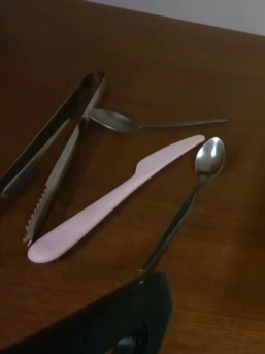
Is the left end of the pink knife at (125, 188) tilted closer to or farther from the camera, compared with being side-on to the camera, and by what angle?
30° closer.
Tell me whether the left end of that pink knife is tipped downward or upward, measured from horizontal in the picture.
Down.
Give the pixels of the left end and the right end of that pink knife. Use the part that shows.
(34, 261) and (197, 129)
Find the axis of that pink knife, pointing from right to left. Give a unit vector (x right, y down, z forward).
(-0.64, 0.59, -0.49)
